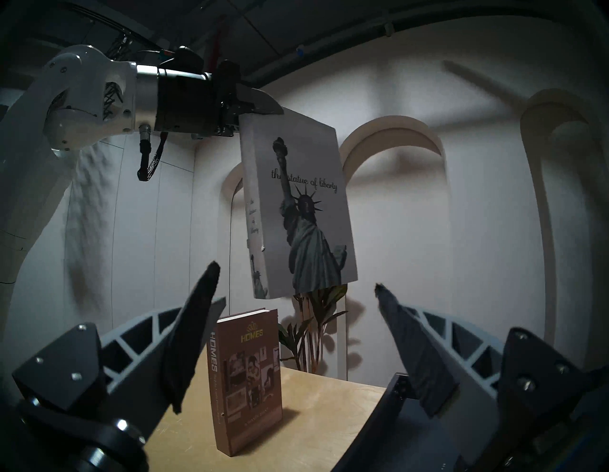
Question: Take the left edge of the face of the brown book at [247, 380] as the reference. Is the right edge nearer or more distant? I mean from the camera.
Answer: More distant

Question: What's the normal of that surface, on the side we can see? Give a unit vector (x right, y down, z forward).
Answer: (0.84, -0.12, -0.52)

